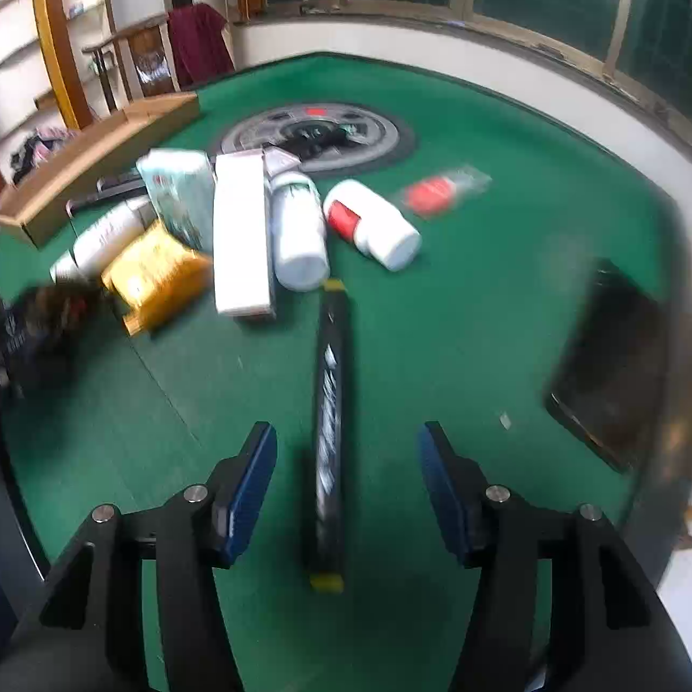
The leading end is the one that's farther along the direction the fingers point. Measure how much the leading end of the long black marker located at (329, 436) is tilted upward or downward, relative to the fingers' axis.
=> up by 49°
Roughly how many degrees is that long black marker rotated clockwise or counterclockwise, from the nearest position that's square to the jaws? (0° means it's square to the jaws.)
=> CW by 1°
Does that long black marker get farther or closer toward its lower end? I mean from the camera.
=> closer
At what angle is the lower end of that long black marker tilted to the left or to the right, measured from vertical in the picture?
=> left by 1°
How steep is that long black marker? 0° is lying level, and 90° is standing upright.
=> 3°
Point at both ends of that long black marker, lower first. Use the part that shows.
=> (326, 591) and (334, 279)
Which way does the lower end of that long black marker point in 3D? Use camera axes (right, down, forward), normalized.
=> [-0.01, 0.89, -0.46]
